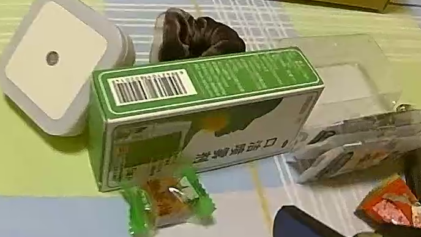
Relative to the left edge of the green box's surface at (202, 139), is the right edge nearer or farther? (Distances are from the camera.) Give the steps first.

Normal (right, down, forward): (0.40, 0.72, -0.57)
Result: Farther

